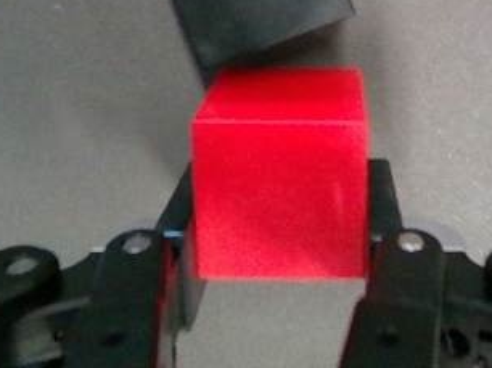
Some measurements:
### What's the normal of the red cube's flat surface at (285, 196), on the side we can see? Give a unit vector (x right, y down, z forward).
x=-0.13, y=0.39, z=-0.91

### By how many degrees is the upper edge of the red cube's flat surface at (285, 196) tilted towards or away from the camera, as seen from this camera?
towards the camera by 24°

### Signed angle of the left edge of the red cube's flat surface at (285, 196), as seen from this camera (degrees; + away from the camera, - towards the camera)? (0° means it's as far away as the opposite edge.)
4

